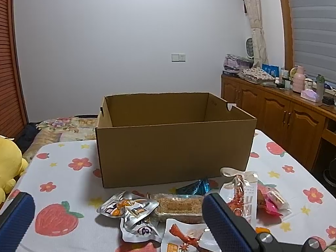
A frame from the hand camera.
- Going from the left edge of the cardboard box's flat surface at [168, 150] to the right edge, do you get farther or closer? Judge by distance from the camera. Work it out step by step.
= Normal (right, down, forward): x=0.24, y=0.40, z=-0.88
Result: Farther.
